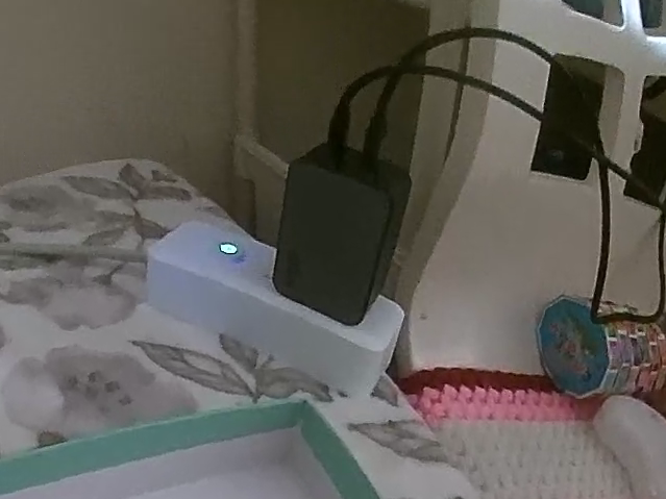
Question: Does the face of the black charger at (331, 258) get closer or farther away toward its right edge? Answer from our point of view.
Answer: Closer

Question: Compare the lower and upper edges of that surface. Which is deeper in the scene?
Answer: The lower edge

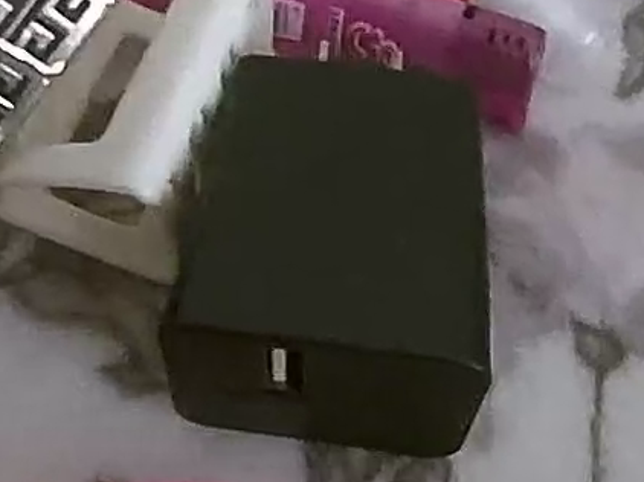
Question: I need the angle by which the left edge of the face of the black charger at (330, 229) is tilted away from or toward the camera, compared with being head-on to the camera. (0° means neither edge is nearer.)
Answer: 4° toward the camera

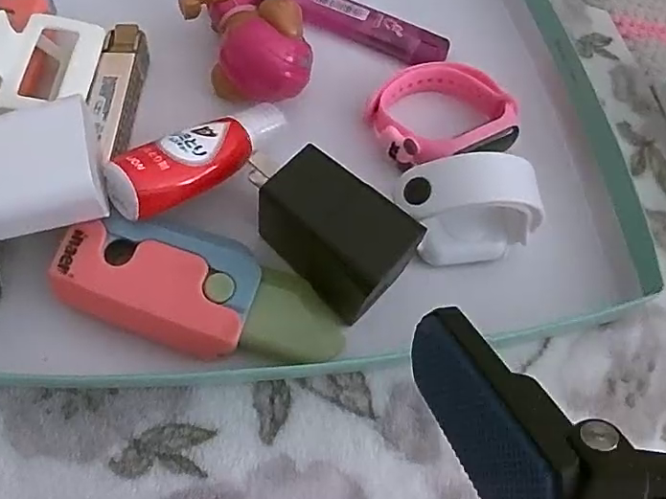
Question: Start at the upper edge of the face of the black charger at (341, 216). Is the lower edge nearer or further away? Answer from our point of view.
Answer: Nearer

